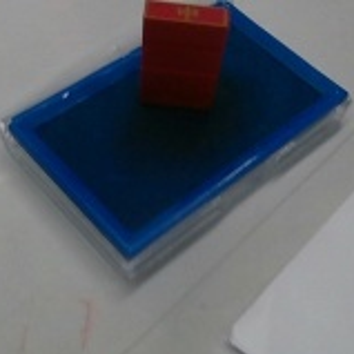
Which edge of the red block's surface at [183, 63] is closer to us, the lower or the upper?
The upper edge.
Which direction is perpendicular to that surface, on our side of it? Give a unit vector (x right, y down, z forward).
x=-0.07, y=0.79, z=-0.61
